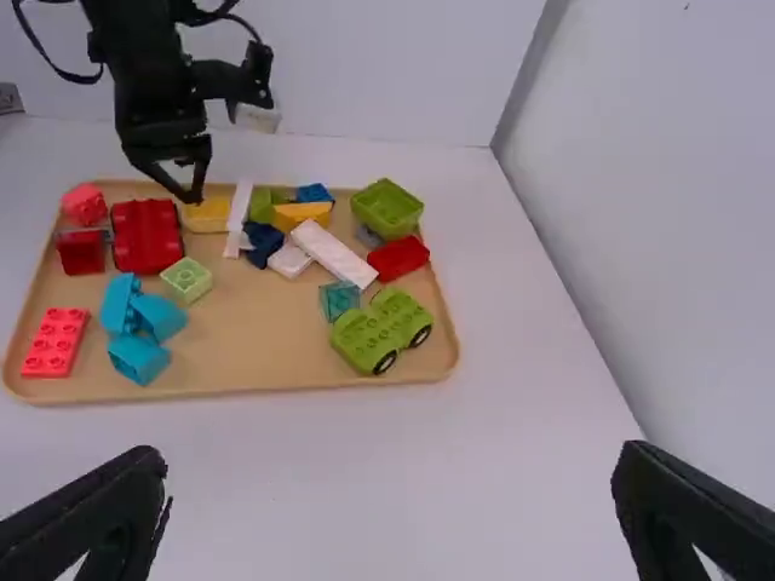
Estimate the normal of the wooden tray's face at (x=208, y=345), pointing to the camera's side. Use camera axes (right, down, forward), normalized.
(0.20, -0.65, -0.73)
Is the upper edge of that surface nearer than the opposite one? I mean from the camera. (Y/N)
N
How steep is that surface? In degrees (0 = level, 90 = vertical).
0°
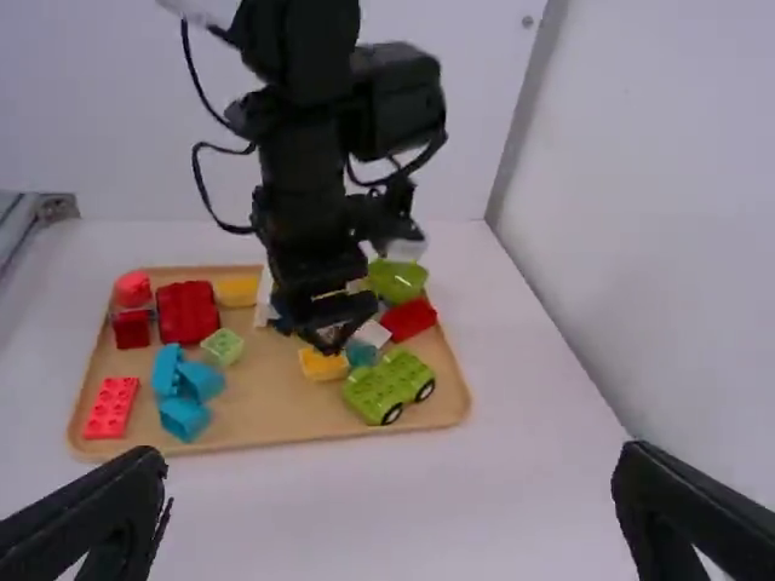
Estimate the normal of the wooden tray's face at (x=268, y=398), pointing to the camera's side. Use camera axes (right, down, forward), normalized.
(0.14, -0.77, -0.62)
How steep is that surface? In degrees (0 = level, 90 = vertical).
0°
